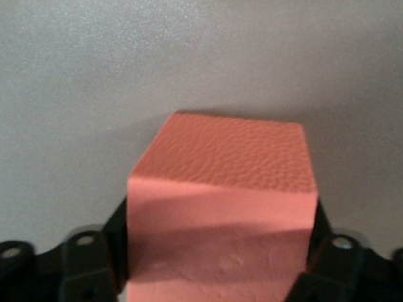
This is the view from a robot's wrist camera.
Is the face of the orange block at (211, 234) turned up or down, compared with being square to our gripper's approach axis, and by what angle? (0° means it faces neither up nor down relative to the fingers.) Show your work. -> Normal (right, down, forward): (-0.14, 0.40, -0.90)
Fingers: (0.12, -0.28, 0.95)
Result: Down by 7 degrees
